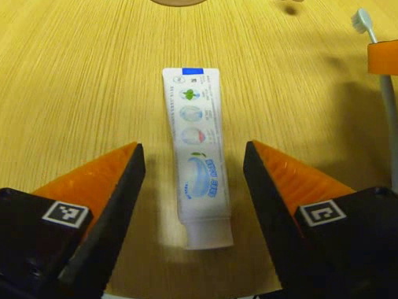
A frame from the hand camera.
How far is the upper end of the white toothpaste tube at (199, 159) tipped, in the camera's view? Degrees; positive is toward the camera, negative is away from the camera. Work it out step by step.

Ends: upper (191, 66); lower (208, 248)
Axis, lower to upper (right, down, forward): (-0.08, -0.97, 0.25)
Result: -14

